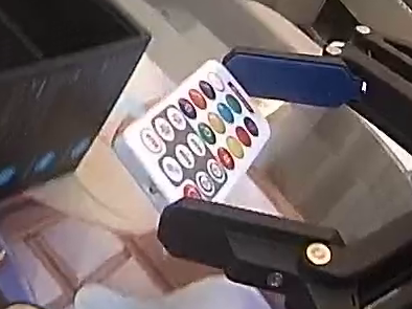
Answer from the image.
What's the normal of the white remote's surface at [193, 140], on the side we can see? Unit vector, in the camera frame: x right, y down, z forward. [0.66, -0.54, -0.53]
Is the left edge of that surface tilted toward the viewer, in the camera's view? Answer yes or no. Yes
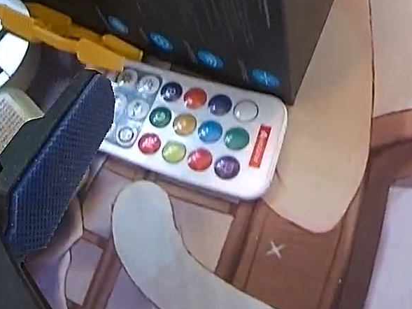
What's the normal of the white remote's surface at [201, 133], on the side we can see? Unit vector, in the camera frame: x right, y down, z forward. [-0.21, -0.31, -0.93]
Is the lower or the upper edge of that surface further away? Upper
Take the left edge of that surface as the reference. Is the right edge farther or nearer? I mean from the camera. Nearer
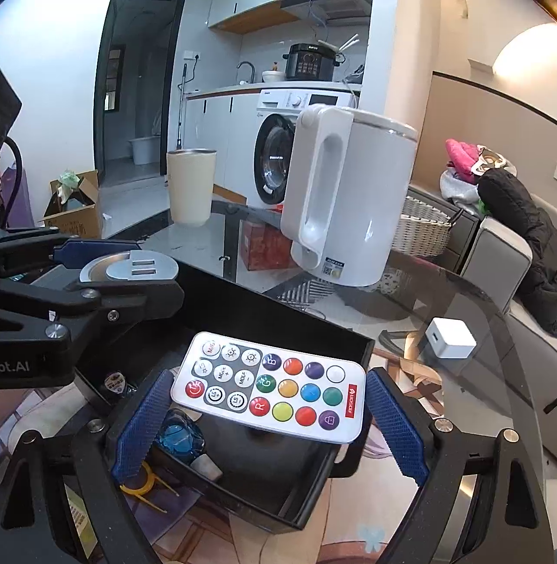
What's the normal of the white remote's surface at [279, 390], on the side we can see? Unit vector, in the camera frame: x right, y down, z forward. [0.01, -0.68, -0.74]
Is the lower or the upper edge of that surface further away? Upper
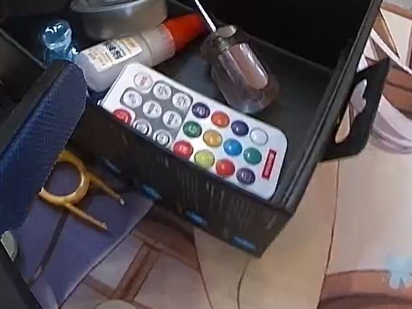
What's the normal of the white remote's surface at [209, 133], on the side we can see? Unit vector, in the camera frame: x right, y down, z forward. [0.25, -0.39, -0.89]
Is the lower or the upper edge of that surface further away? Upper
